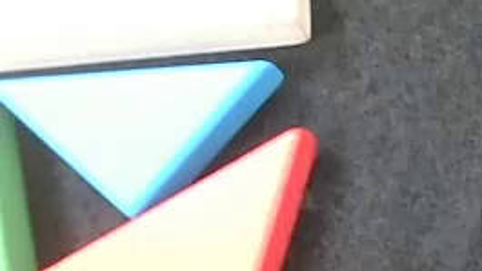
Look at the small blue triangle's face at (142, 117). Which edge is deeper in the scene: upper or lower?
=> upper
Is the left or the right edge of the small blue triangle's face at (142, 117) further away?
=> left
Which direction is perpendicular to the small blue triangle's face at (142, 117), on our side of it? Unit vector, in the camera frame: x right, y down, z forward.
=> [-0.39, -0.27, -0.88]
